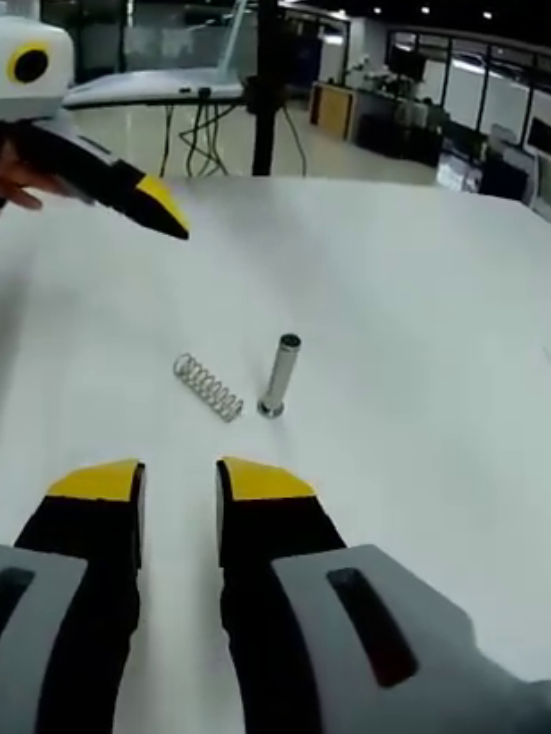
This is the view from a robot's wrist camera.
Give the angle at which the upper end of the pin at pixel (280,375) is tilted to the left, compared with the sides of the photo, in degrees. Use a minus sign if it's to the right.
-18
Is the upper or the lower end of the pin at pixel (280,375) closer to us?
the upper end
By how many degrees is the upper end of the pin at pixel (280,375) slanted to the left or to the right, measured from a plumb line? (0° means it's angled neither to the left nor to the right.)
to the right by 1 degree
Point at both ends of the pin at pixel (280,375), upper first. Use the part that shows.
(293,334) and (267,416)
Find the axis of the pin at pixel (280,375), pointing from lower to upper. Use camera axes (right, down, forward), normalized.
(0.19, -0.67, -0.71)
